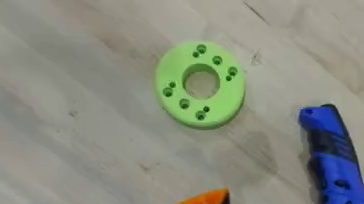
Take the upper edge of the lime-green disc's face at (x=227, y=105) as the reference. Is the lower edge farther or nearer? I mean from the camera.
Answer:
Nearer.
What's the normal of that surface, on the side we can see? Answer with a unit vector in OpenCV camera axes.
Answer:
[-0.06, -0.27, -0.96]
